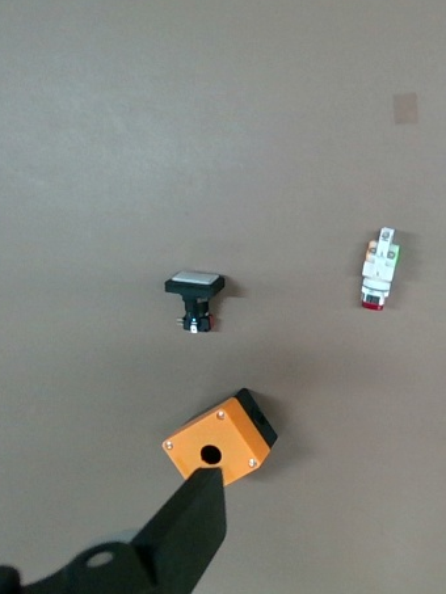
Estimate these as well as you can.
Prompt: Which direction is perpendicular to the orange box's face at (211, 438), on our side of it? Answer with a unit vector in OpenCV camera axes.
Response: x=-0.38, y=0.13, z=-0.92

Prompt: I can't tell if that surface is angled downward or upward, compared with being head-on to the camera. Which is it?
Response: down

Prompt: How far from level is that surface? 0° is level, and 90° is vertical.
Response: 3°

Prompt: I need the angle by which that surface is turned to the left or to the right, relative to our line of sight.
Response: 24° left

